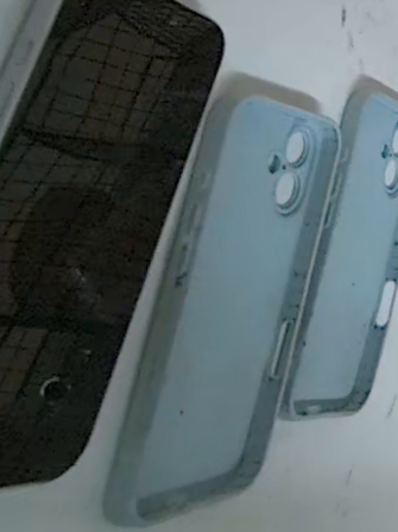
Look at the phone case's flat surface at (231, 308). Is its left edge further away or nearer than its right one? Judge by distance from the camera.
nearer
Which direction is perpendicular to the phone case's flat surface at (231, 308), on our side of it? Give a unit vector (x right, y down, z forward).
(0.81, 0.13, -0.57)
